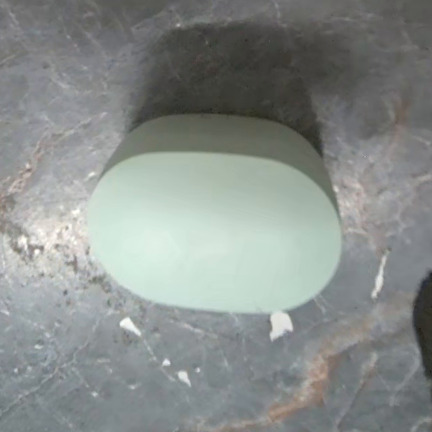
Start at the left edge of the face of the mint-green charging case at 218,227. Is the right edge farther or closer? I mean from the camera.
closer
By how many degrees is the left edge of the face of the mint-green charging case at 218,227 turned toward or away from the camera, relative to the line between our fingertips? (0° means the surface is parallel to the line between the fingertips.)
away by 10 degrees
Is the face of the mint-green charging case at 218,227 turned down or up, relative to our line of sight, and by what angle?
down by 39 degrees
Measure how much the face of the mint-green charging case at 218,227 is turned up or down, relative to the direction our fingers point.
up by 9 degrees
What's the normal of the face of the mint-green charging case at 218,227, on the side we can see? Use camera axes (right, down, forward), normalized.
x=-0.14, y=0.61, z=-0.78
